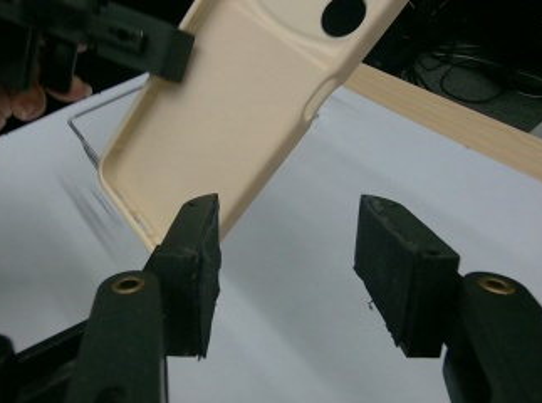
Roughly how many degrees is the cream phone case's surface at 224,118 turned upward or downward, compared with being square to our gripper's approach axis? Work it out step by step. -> Normal (right, down, forward): x=-0.45, y=-0.09, z=-0.89
Fingers: x=-0.04, y=-0.31, z=0.95
Result: 24 degrees up
